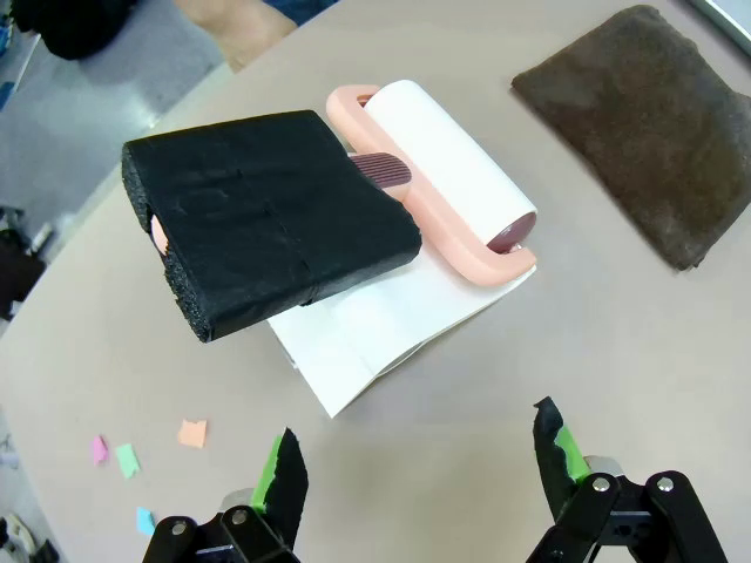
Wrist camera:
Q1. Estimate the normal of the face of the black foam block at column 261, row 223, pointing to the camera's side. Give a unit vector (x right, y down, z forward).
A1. (0.38, -0.52, -0.76)

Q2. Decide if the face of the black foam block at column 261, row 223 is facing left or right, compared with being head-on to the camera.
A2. right

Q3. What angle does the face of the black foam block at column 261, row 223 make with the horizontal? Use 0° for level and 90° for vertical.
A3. 40 degrees

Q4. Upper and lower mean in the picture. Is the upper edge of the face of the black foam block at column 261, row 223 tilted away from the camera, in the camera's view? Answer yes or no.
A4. yes

